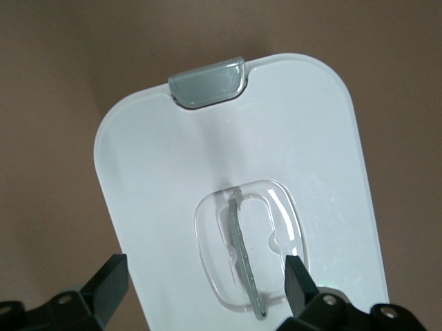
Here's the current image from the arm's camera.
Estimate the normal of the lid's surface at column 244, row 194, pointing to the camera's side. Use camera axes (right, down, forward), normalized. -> x=0.01, y=0.15, z=-0.99
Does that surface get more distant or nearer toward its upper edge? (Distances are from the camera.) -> nearer
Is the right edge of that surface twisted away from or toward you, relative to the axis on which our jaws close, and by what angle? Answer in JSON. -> {"direction": "away", "degrees": 1}
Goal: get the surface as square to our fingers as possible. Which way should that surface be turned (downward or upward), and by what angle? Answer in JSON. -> {"turn": "up", "degrees": 4}
